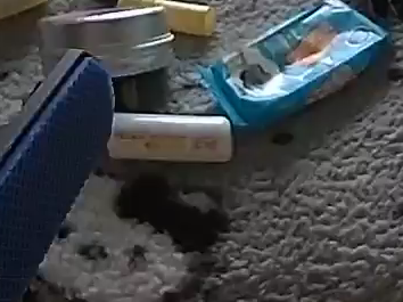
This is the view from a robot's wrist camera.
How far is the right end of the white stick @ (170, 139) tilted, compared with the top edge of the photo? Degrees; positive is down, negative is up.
2
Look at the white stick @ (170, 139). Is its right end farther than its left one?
no
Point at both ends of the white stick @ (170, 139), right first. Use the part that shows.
(232, 140) and (107, 136)
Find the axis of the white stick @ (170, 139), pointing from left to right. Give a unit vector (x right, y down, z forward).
x=0.99, y=0.00, z=-0.12
